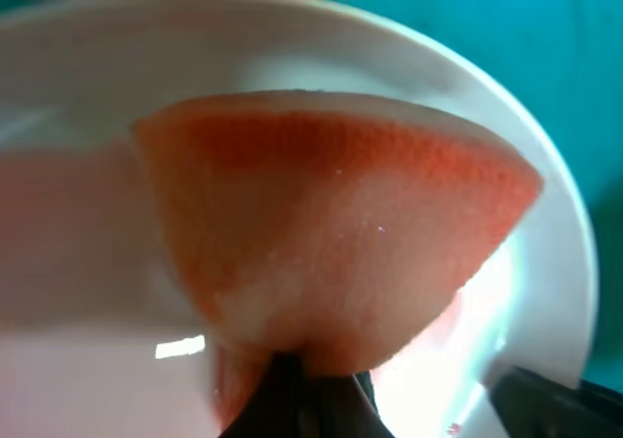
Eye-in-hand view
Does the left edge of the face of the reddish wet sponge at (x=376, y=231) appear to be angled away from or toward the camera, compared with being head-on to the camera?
toward the camera
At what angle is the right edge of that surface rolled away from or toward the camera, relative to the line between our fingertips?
16 degrees away from the camera
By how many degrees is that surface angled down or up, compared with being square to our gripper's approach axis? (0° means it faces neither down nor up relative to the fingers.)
13 degrees up
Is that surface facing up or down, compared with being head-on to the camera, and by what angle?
16 degrees down
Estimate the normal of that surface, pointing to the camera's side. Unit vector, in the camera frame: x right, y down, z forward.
(0.28, 0.22, -0.93)
